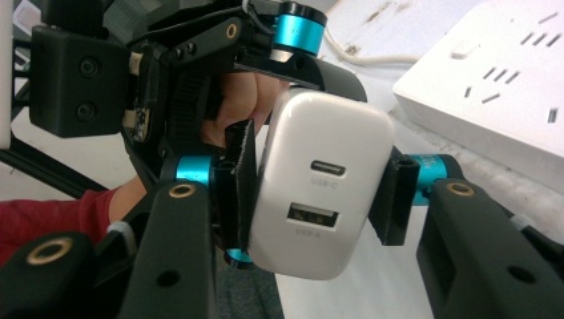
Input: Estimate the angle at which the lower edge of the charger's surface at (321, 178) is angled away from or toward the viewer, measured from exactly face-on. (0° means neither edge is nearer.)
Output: 18° away
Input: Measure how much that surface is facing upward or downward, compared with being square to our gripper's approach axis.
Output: 4° up
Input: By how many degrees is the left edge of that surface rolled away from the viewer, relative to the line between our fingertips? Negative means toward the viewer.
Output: -1
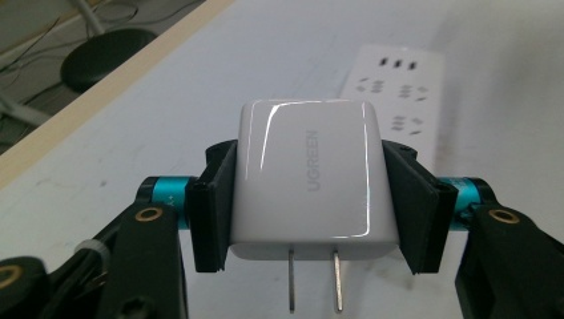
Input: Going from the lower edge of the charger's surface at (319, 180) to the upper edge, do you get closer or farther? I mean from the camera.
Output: Farther
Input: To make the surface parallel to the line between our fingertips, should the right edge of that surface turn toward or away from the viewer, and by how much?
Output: Turn it 1° away from the viewer
